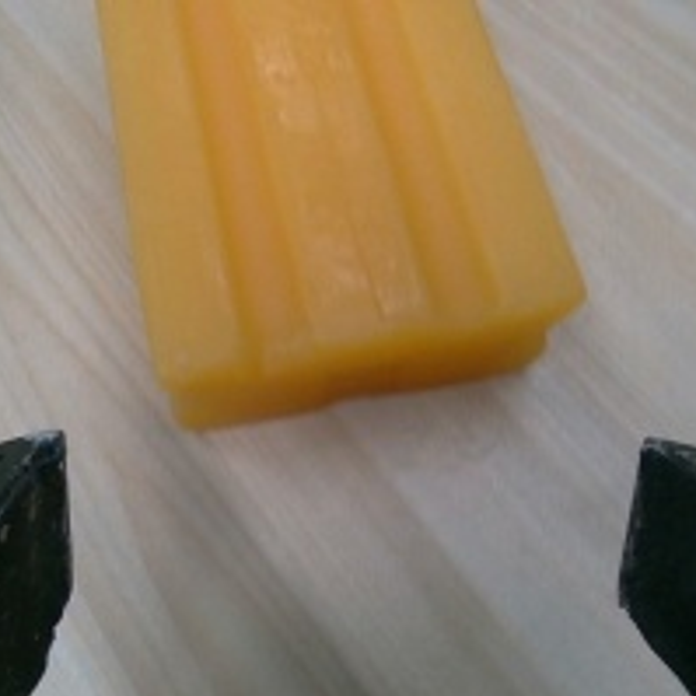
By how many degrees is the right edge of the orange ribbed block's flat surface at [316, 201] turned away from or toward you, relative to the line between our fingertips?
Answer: toward by 1°
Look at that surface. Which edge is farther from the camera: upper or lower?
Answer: upper
